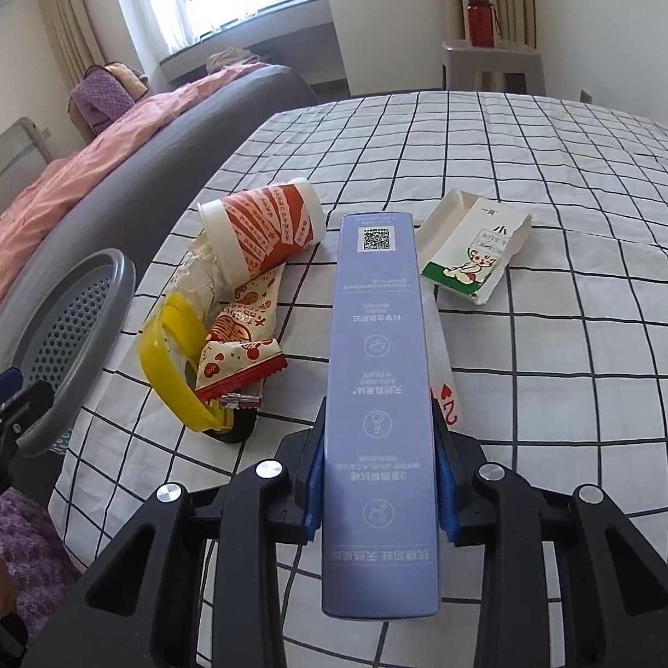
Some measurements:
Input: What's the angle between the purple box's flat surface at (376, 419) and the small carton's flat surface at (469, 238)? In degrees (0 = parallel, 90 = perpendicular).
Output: 11 deg
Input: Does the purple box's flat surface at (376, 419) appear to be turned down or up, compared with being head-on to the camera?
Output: Up
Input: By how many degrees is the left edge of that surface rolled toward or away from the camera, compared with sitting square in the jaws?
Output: Away by 2 deg
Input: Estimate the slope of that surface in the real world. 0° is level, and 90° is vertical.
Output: 7 deg
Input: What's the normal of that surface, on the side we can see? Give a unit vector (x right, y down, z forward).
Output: [-0.15, -0.51, -0.85]
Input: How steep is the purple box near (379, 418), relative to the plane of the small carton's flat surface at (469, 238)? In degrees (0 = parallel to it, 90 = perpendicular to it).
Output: 1 deg
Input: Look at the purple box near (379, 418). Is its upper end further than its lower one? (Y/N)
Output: Y
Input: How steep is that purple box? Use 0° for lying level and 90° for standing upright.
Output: 3 deg
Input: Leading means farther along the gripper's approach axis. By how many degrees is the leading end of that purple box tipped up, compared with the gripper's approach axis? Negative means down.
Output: 43
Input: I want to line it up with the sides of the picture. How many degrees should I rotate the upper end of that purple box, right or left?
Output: Turn it right by 1 deg
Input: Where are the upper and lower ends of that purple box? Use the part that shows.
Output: (375, 213) and (383, 619)
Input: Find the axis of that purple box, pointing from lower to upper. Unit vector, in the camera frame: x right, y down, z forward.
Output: [0.05, -0.86, 0.50]
